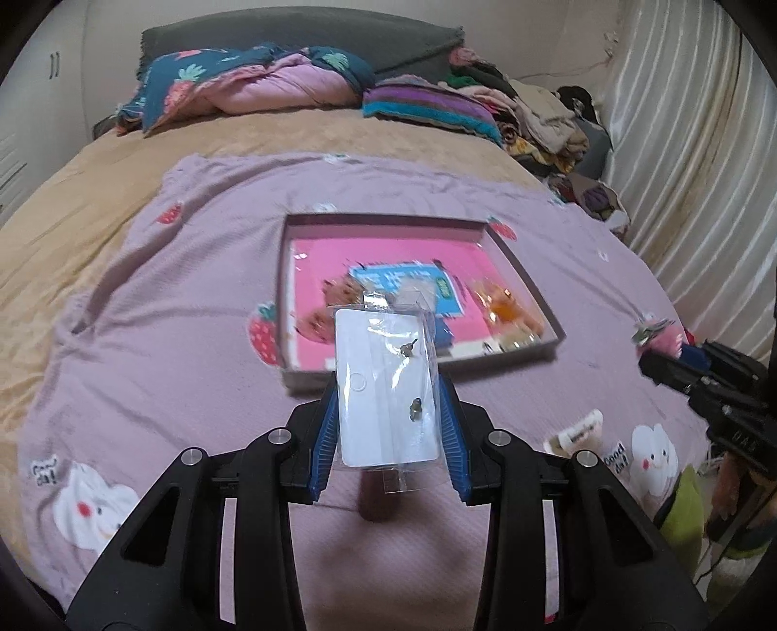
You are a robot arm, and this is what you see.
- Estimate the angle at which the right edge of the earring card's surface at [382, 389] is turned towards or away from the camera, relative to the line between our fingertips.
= 7° away
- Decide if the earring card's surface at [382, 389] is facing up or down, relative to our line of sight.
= up
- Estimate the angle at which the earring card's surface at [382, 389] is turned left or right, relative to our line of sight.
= 7° right
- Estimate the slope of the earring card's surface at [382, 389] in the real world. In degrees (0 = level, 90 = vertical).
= 8°
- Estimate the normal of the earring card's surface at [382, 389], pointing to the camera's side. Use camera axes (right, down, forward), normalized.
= [0.14, -0.53, -0.84]
